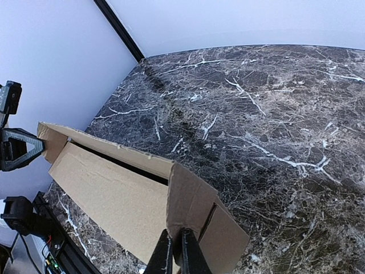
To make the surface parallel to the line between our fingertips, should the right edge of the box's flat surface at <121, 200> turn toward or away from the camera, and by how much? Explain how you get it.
Normal (right, down, forward): x=-0.46, y=-0.51, z=-0.73
Line between the fingertips: x=1.00, y=-0.01, z=0.02
Result: Turn it 28° away from the camera
